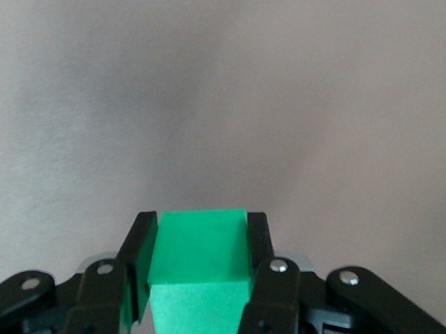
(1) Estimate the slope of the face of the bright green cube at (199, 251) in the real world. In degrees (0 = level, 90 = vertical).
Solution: 89 degrees
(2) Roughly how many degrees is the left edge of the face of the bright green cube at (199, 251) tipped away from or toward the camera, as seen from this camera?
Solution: 7 degrees away from the camera
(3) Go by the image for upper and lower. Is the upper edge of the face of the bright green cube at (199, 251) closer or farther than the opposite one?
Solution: farther
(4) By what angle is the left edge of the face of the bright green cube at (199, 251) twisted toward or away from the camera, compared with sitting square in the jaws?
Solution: 2 degrees away from the camera
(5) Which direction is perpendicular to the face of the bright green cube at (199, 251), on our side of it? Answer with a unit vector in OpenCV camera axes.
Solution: [-0.05, -0.79, -0.62]
